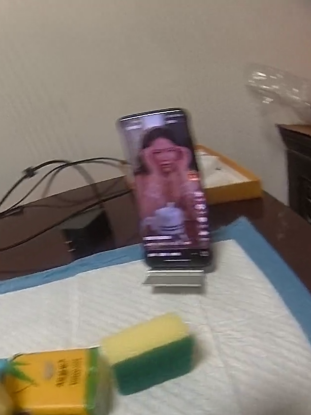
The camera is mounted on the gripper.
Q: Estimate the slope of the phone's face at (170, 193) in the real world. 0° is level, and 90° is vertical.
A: 67°
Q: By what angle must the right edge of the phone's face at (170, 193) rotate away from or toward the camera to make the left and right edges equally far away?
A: turn it 8° away from the camera
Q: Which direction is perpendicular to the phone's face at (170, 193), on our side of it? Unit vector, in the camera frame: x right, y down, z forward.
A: [-0.19, 0.00, -0.98]
